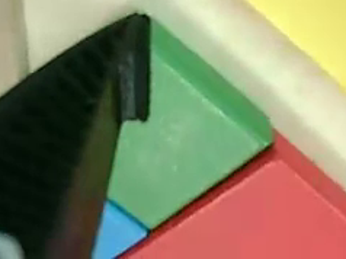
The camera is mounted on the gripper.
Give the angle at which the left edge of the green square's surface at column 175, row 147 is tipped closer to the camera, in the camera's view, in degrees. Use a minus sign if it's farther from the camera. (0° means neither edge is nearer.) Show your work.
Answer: Normal (right, down, forward): (-0.06, 0.66, -0.75)
Result: -4
